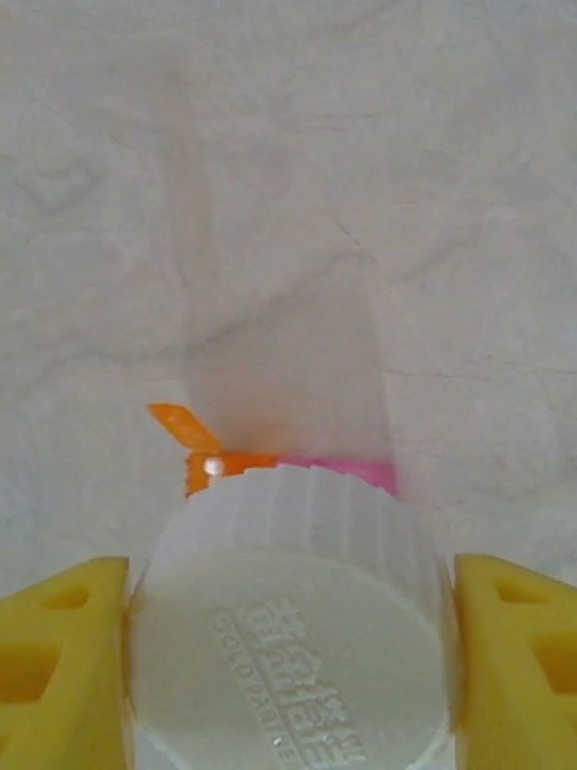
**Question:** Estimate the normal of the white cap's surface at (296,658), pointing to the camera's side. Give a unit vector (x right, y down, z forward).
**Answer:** [-0.08, 0.35, -0.93]

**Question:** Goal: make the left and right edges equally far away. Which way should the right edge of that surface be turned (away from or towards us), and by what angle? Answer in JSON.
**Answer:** {"turn": "away", "degrees": 6}

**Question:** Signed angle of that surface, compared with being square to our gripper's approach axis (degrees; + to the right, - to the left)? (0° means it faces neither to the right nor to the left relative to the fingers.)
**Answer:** -6

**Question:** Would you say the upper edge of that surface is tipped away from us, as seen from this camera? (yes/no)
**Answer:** No

